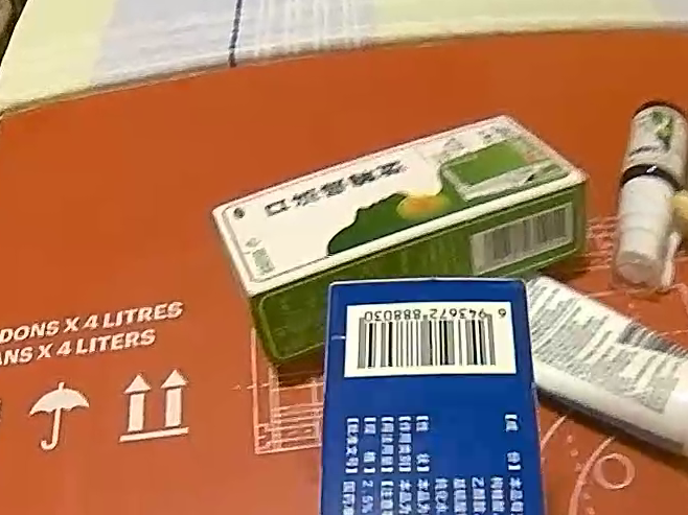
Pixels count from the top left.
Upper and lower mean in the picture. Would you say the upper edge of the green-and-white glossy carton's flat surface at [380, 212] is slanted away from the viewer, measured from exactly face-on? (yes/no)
Yes.
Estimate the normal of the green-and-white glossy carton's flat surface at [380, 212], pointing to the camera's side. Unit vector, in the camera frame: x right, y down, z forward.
x=-0.18, y=-0.79, z=-0.58
